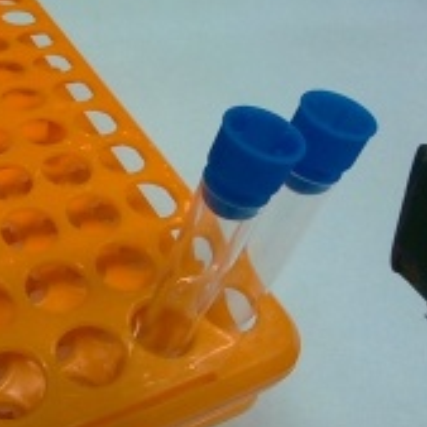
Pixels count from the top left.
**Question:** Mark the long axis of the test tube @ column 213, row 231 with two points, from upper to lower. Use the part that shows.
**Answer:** column 269, row 112 and column 156, row 352

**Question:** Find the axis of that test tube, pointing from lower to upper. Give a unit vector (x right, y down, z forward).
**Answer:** x=0.29, y=-0.64, z=-0.72

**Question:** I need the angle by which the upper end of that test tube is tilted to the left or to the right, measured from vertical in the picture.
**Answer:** To the right by 25 deg.

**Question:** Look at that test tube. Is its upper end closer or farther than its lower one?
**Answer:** Closer.

